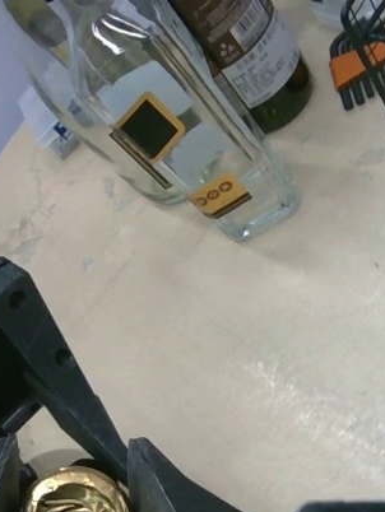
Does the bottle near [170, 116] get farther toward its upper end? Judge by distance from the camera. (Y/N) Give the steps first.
Ends: upper [56, 1]; lower [277, 225]
Axis, lower to upper (right, down, forward): (-0.58, -0.47, -0.66)
Result: N
